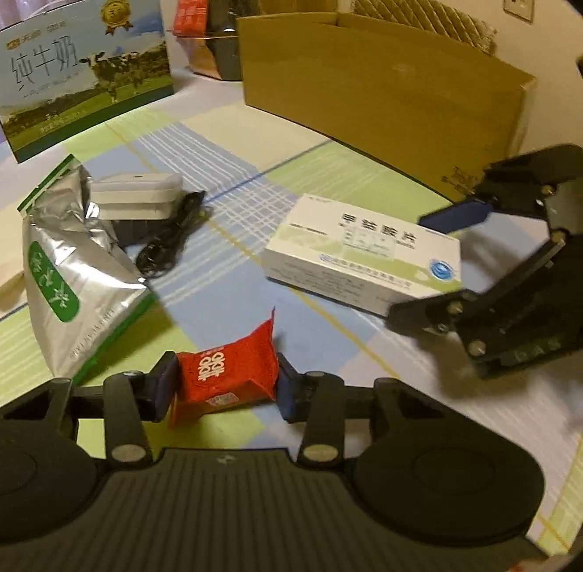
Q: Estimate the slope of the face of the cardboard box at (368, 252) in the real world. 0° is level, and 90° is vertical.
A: 3 deg.
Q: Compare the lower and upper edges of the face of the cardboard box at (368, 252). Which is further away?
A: The upper edge.
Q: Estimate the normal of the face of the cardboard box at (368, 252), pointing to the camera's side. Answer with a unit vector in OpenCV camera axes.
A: [0.02, -0.63, -0.78]
